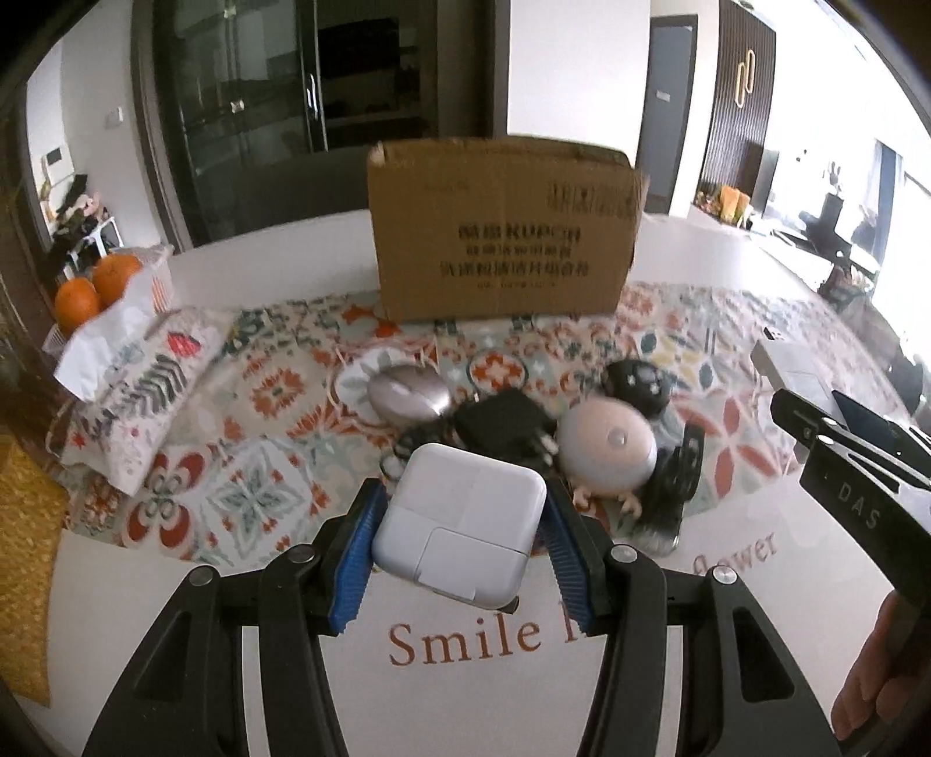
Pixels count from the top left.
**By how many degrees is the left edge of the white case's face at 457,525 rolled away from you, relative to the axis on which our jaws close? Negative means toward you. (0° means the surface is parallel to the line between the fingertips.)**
4

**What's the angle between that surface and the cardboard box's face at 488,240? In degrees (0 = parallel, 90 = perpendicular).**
84°.

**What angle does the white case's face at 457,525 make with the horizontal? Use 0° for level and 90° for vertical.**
7°.

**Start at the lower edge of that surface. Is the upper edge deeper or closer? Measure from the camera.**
Deeper.

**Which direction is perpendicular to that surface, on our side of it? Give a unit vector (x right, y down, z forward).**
(-0.04, -0.61, -0.79)

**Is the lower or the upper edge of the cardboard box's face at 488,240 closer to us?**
Upper.

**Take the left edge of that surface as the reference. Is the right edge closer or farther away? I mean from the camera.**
Farther away.

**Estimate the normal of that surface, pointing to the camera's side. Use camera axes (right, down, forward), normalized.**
(0.11, 0.72, -0.69)

